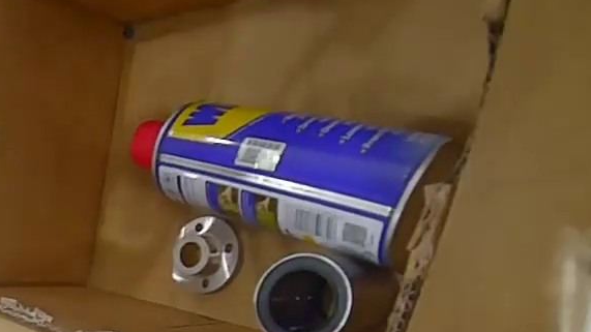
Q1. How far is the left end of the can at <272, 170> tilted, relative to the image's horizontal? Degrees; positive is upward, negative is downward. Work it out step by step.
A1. Ends: left <131, 144>; right <433, 205>
Result: 11

